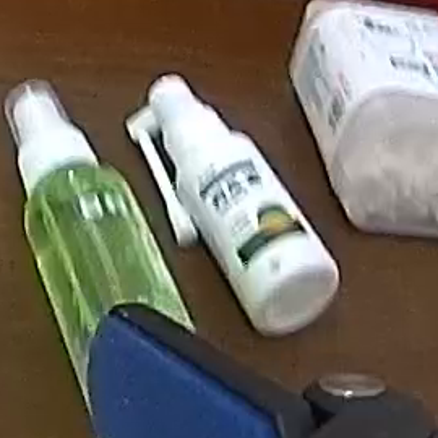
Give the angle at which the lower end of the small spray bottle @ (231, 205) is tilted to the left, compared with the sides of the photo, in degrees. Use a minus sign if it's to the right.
-35
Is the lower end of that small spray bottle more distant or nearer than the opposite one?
Nearer.
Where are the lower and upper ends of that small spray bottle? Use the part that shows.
(312, 322) and (147, 89)
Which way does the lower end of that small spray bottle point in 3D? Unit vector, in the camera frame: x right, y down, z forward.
(0.44, 0.62, -0.65)
